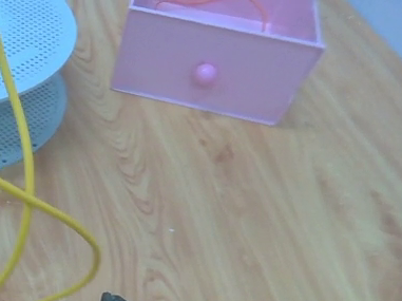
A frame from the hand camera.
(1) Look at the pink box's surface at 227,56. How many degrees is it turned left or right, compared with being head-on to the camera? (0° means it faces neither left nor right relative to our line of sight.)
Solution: 0 degrees
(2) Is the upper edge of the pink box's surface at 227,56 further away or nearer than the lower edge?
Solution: nearer
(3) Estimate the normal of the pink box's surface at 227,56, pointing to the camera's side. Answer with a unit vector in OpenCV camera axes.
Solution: x=-0.05, y=0.67, z=-0.74
